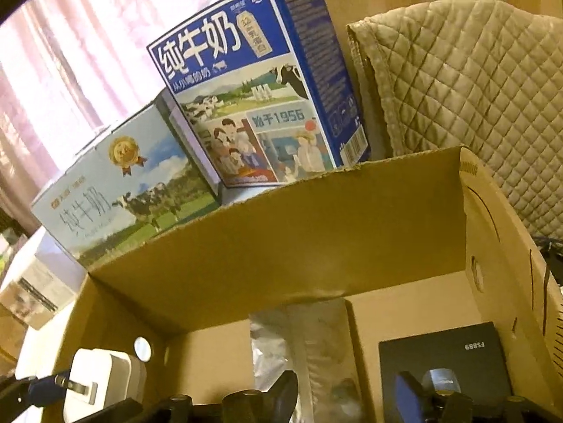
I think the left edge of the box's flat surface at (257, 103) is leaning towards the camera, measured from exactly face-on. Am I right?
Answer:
No
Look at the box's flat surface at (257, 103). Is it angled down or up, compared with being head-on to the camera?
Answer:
Down
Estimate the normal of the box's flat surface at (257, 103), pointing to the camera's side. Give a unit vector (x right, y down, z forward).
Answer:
x=-0.46, y=0.67, z=-0.58
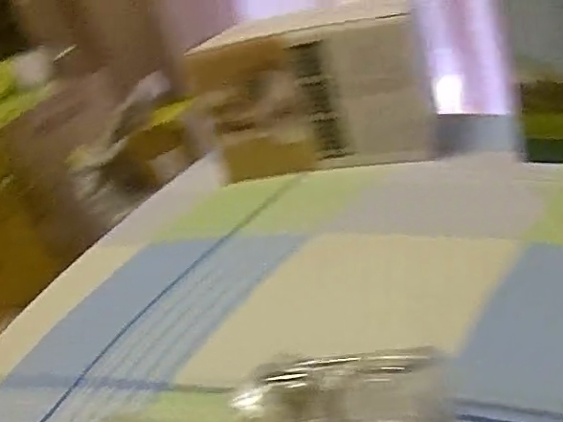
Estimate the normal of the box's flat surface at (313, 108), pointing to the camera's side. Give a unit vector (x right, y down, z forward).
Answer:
x=-0.25, y=0.40, z=-0.88
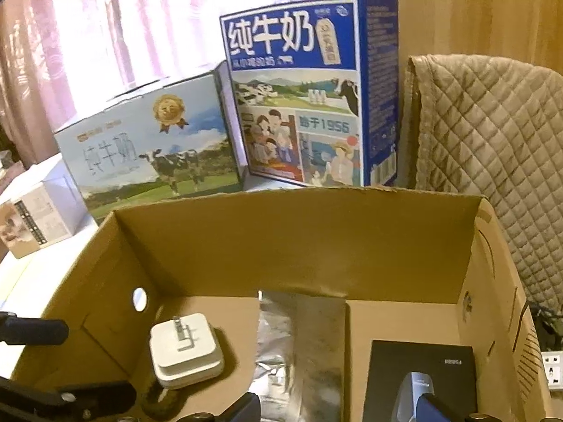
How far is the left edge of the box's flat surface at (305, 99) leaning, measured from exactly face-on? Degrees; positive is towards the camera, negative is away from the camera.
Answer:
-38
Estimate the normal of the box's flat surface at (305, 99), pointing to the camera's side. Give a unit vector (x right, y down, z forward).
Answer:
x=-0.62, y=0.51, z=-0.60
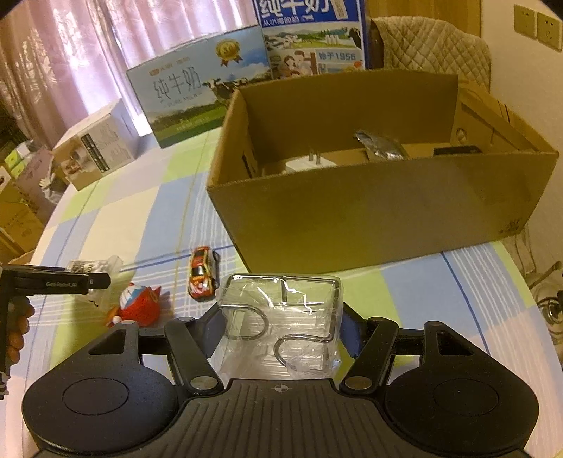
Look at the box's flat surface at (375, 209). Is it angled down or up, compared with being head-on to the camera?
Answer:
Down
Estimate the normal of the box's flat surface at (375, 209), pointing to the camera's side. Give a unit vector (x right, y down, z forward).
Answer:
x=0.05, y=0.75, z=-0.65
